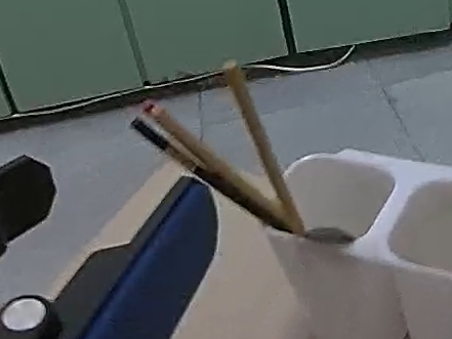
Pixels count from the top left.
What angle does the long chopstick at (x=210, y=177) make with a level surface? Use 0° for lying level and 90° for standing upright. 58°.
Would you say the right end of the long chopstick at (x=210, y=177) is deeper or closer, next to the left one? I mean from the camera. Deeper.
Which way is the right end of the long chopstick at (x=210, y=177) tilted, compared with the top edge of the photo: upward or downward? Down.
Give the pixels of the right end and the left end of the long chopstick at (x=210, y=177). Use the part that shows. (x=291, y=230) and (x=132, y=120)
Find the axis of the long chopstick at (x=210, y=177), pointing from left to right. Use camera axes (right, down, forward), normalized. [0.71, 0.48, 0.52]
